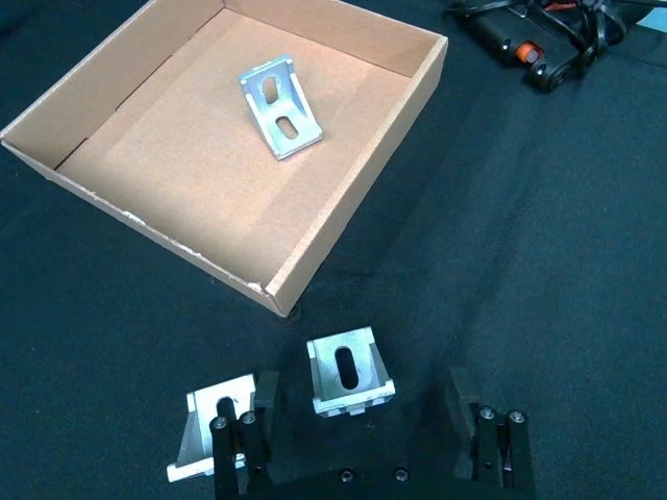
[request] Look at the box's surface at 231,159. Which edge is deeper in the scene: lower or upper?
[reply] Upper
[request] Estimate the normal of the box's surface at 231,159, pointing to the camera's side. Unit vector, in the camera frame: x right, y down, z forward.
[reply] (-0.04, -0.42, -0.91)
